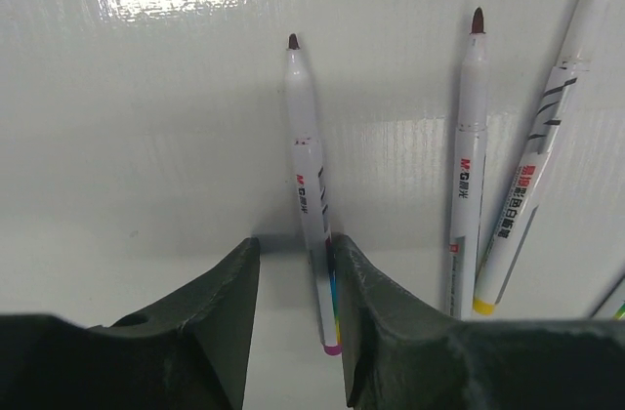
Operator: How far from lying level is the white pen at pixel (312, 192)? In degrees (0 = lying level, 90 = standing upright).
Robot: 3 deg
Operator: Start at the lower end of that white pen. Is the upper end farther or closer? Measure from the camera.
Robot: Closer
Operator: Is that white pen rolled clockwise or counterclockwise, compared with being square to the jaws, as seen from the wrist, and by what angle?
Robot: Counterclockwise by 7 deg
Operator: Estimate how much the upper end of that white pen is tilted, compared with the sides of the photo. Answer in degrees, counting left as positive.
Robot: 7
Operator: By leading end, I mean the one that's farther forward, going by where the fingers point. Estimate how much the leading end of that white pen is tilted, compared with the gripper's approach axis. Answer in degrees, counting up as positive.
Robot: 66
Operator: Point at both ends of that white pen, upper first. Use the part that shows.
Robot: (291, 34) and (333, 355)
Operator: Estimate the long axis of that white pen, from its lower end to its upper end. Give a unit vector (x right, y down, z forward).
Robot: (-0.12, -0.88, -0.46)
